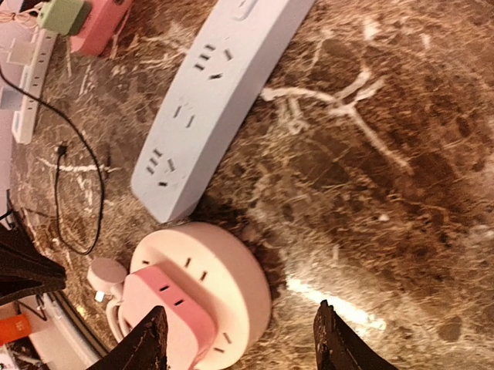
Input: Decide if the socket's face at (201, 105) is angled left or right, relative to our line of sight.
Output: Left
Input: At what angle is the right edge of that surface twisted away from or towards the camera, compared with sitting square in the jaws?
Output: 29° towards
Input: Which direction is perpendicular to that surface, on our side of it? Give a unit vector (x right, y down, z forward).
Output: (-0.47, 0.06, -0.88)
